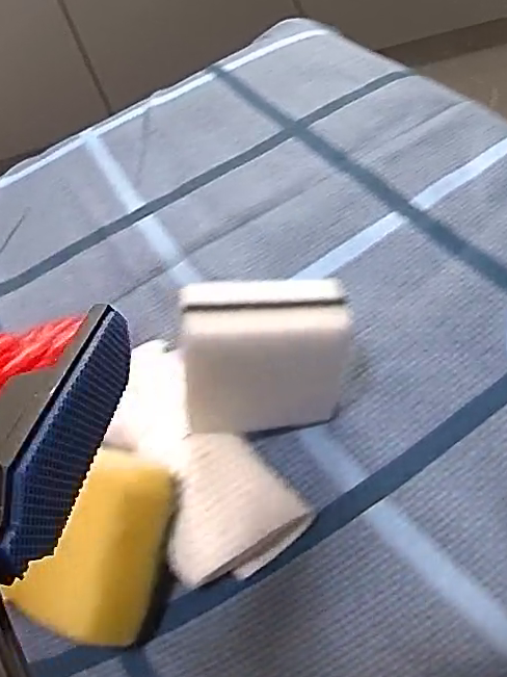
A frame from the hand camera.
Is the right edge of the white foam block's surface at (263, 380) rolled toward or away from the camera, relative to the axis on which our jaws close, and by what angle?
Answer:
12° away from the camera.
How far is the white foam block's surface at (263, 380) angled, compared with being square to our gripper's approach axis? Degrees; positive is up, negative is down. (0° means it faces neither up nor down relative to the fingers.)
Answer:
-13
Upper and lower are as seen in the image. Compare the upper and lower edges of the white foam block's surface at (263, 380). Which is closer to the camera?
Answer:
The upper edge.
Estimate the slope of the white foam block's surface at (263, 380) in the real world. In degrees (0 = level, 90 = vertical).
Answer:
84°.
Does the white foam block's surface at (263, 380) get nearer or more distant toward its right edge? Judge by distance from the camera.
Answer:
More distant.
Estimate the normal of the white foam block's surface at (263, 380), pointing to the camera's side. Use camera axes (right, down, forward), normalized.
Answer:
[0.14, 0.70, -0.70]
